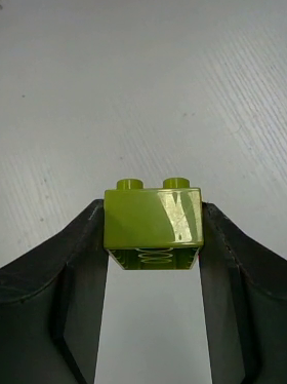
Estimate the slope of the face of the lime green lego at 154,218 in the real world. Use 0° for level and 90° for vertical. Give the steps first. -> Normal (right, down, forward): x=-0.07, y=-0.26, z=-0.96
Up: x=-0.22, y=-0.21, z=-0.95
Result: 9°
